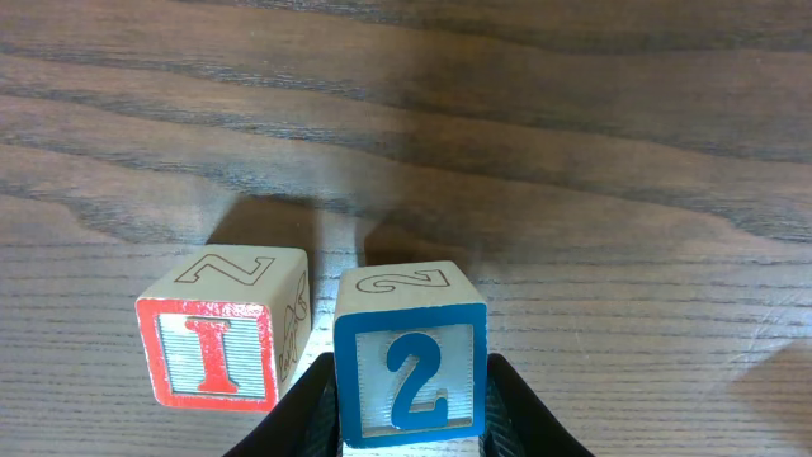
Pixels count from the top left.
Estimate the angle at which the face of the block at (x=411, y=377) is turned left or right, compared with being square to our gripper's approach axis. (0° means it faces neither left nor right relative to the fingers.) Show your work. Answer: Normal (right, down, forward): [0.10, 0.14, -0.99]
Fingers: [0.01, -0.44, 0.90]
Result: right by 6 deg
